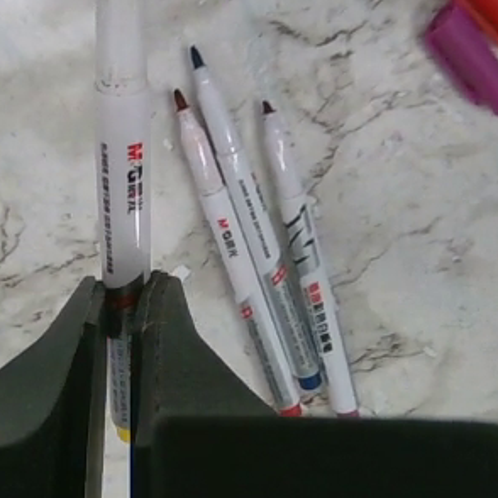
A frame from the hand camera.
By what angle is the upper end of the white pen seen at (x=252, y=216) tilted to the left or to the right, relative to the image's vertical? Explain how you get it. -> Ends: upper (x=194, y=46); lower (x=312, y=391)
Result: 19 degrees left
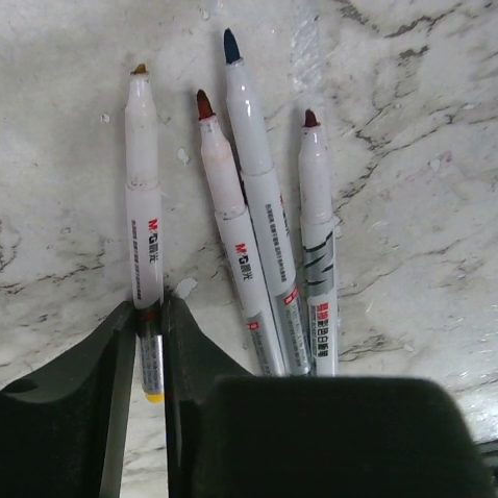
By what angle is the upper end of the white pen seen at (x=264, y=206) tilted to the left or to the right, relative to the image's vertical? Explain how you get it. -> Ends: upper (x=227, y=29); lower (x=299, y=375)
Result: 12 degrees left
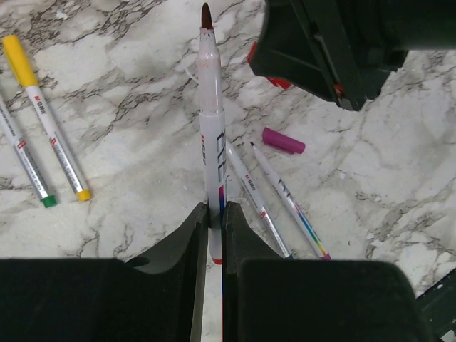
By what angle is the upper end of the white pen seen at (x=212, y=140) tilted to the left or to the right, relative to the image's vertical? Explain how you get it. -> Ends: upper (x=205, y=3); lower (x=219, y=264)
Result: 3 degrees left
